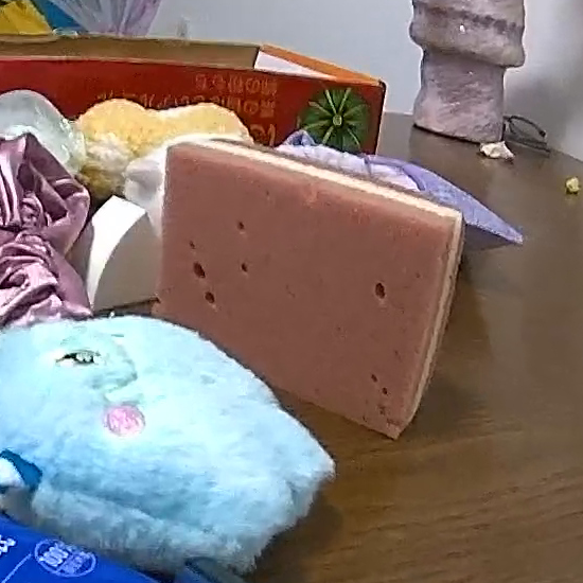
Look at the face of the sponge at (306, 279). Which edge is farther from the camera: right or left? The left edge
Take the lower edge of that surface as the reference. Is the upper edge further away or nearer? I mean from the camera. Nearer
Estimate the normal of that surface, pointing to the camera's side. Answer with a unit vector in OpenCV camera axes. (-0.43, 0.23, -0.87)
